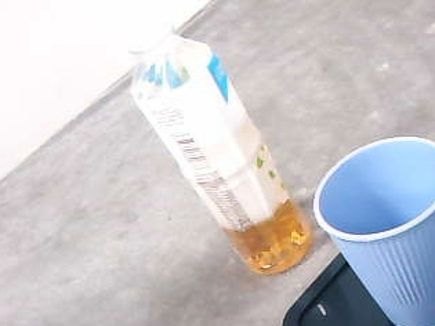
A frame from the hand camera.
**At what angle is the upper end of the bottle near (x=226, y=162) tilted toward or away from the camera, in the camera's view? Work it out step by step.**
Ends: upper (x=158, y=41); lower (x=287, y=269)
Axis, lower to upper (right, down, forward): [-0.42, -0.73, -0.54]
Result: toward by 34°

